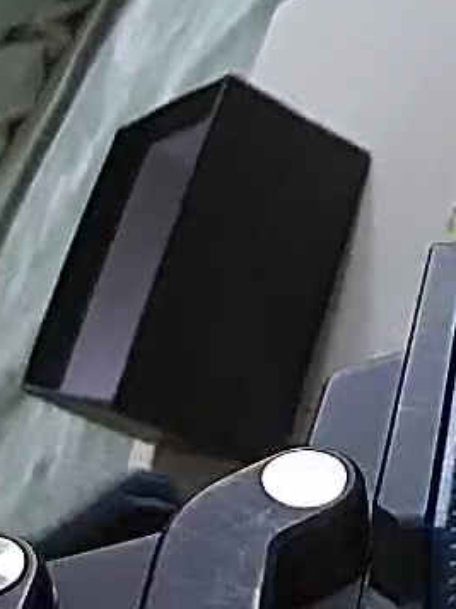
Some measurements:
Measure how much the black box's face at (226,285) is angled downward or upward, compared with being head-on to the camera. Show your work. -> Normal (right, down, forward): x=0.44, y=-0.05, z=-0.90
Result: 4 degrees up
